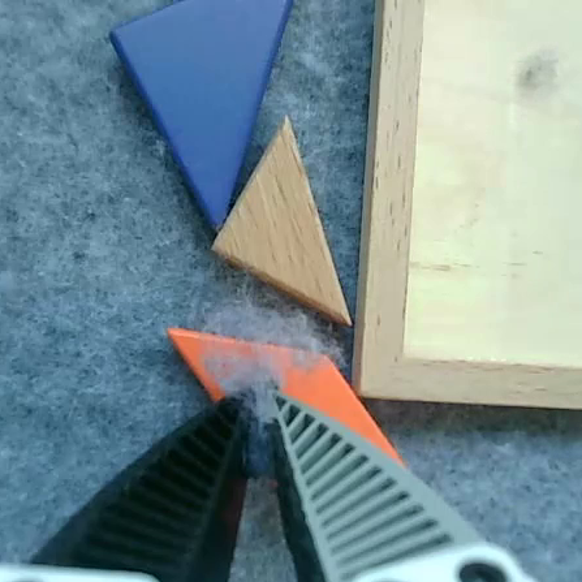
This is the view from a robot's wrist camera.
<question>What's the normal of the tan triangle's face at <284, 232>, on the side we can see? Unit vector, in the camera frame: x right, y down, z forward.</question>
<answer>[0.11, -0.12, -0.99]</answer>
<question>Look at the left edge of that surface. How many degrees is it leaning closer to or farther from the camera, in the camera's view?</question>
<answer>closer to the camera by 6°</answer>
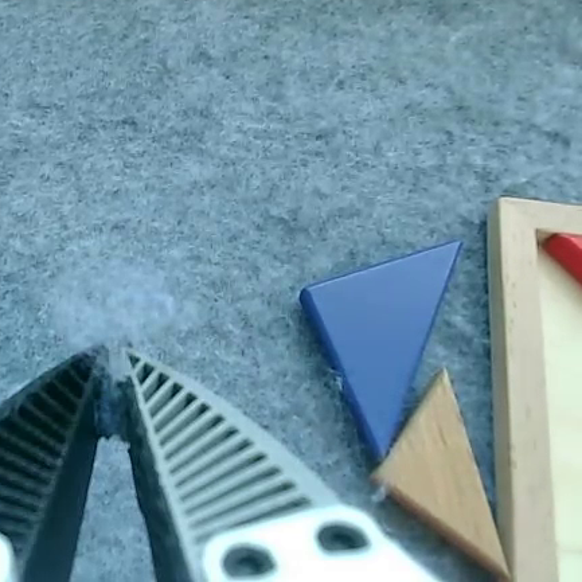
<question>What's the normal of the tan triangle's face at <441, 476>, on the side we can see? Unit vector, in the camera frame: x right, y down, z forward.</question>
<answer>[0.16, -0.37, -0.91]</answer>
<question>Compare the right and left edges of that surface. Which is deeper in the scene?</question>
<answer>the right edge</answer>
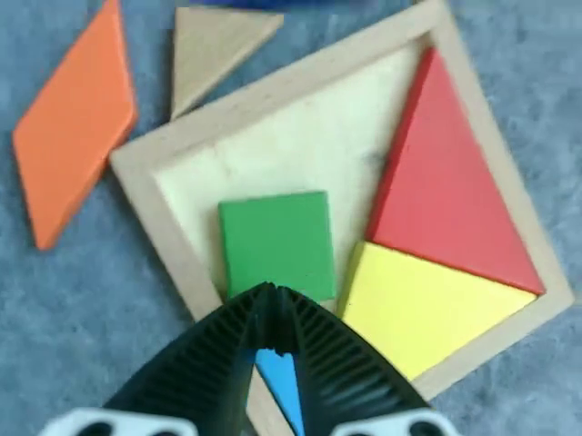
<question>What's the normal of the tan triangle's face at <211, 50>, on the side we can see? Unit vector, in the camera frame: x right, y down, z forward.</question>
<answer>[0.17, 0.01, -0.99]</answer>
